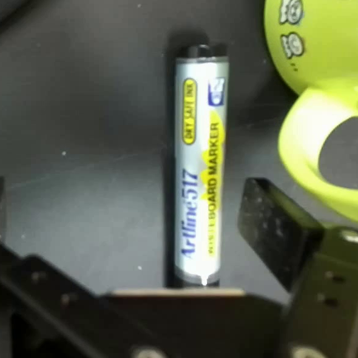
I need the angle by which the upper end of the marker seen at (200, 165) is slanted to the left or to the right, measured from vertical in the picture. 2 degrees right
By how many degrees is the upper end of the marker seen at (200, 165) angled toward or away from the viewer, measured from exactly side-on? 17 degrees toward
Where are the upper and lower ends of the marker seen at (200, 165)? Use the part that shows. (204, 44) and (196, 287)
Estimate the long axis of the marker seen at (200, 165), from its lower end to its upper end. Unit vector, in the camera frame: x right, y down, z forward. x=0.03, y=-0.95, z=-0.30
